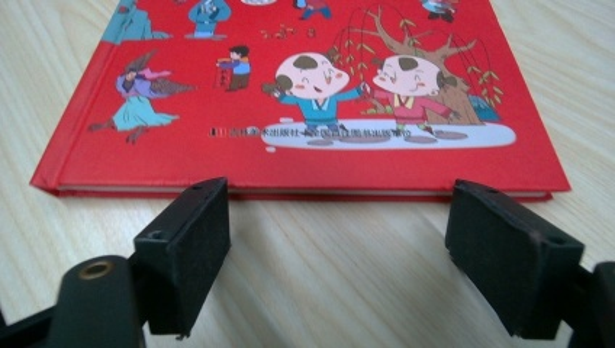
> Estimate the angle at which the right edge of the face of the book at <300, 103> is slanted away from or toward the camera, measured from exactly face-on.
2° toward the camera
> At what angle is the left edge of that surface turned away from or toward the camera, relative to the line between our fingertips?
1° away from the camera
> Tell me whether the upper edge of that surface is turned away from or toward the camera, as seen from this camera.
away from the camera
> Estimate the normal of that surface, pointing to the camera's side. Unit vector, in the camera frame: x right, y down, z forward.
x=0.00, y=-0.48, z=-0.88
